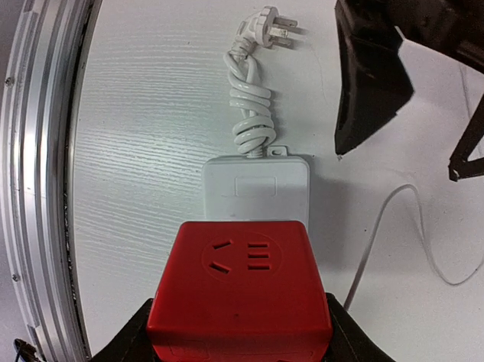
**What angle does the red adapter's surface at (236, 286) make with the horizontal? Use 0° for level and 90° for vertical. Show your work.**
Normal (right, down, forward): x=0.01, y=-0.91, z=-0.42
Up: x=-0.05, y=0.15, z=-0.99
Result: 74°

